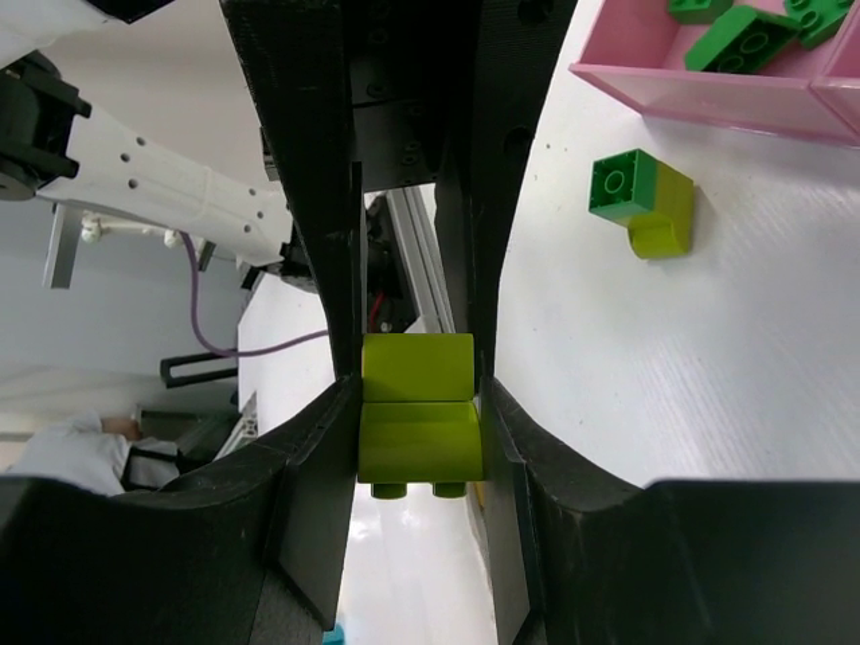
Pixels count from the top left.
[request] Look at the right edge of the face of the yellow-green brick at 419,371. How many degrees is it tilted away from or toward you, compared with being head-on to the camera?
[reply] 2° away
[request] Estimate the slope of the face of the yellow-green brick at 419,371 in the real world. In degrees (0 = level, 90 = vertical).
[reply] 58°
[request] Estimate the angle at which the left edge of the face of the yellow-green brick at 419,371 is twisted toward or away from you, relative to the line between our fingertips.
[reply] 4° toward
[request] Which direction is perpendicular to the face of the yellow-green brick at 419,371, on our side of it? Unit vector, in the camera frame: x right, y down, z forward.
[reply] [0.04, -0.20, -0.98]
